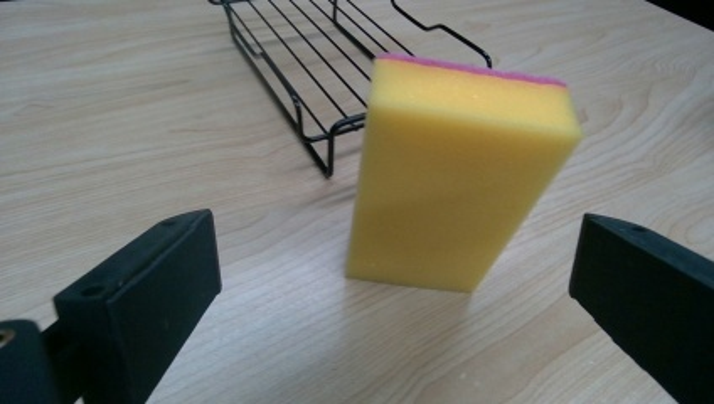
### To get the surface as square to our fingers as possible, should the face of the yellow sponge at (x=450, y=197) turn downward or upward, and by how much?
turn it up by 31 deg

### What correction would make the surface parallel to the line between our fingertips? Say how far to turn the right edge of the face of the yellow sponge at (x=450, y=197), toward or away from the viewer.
turn it away from the viewer by 5 deg

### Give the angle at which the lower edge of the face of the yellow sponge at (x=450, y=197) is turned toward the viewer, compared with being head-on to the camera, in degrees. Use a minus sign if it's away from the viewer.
-48

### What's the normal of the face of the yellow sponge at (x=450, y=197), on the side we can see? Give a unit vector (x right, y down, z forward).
[-0.09, 0.75, -0.66]

